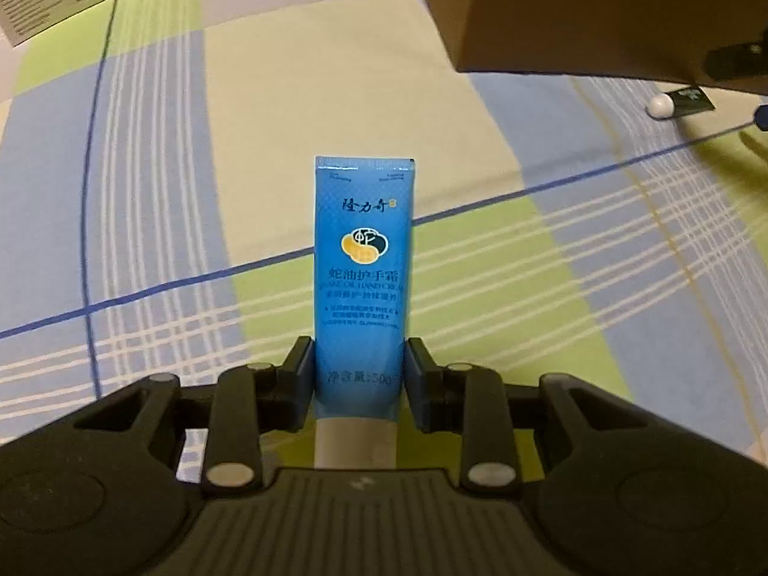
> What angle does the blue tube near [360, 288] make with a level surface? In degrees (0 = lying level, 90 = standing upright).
37°
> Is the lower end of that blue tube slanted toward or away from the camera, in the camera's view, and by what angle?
away from the camera by 19°
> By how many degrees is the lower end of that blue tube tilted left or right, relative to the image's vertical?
0°
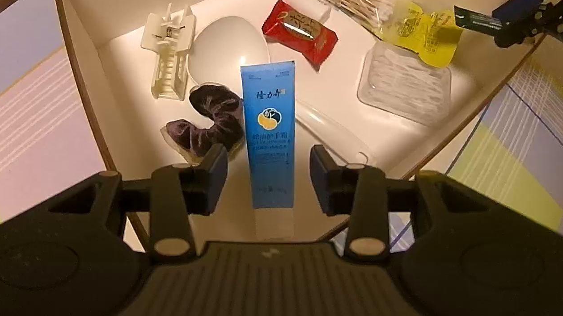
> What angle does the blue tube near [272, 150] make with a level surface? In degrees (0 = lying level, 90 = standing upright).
1°
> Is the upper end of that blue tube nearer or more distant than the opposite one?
more distant
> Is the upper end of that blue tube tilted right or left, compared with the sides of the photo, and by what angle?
left by 4°
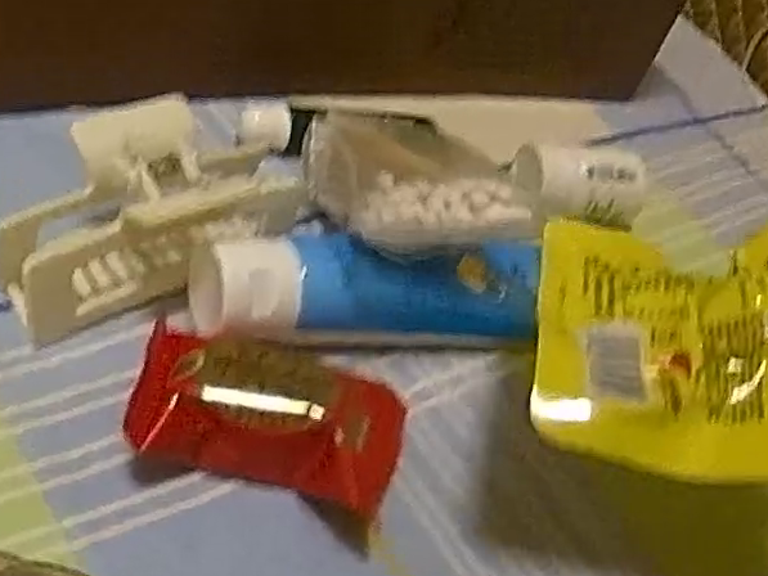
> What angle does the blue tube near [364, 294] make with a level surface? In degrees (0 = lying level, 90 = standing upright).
8°
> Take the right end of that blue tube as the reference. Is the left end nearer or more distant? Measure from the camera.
nearer
